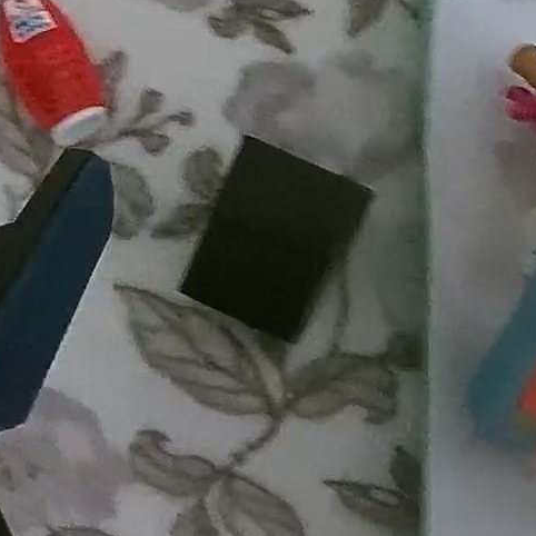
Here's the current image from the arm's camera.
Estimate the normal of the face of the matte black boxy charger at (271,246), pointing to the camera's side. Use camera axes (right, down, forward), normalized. (-0.02, 0.02, -1.00)
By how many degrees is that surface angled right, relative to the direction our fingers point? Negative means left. 5
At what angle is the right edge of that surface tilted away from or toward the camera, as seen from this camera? 1 degree toward the camera.
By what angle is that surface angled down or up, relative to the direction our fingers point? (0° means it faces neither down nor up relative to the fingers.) 39 degrees up.
